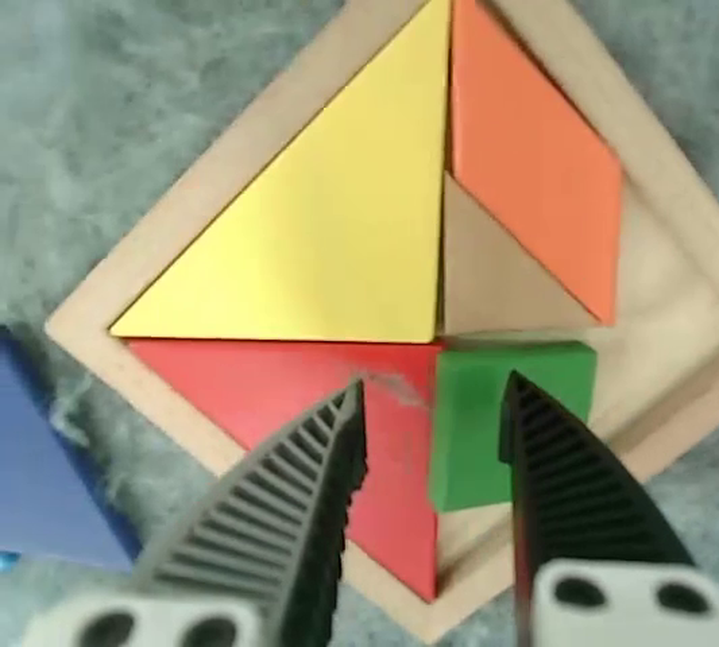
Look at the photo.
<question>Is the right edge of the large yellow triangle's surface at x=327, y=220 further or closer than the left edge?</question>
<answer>Closer</answer>
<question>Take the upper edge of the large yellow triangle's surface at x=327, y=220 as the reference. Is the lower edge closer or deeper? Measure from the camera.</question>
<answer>Deeper</answer>
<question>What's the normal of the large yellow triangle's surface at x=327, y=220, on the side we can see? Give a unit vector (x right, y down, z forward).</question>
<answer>x=-0.13, y=0.38, z=-0.92</answer>
